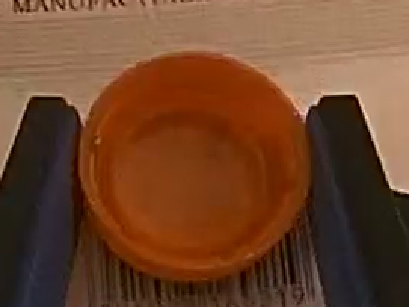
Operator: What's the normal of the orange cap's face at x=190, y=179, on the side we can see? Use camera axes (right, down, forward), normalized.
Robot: [0.00, 0.08, -1.00]
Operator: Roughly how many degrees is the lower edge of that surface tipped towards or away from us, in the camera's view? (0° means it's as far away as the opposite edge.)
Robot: 6 deg away from us.
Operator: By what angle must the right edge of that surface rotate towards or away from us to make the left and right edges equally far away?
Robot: Turn it 1 deg away from us.
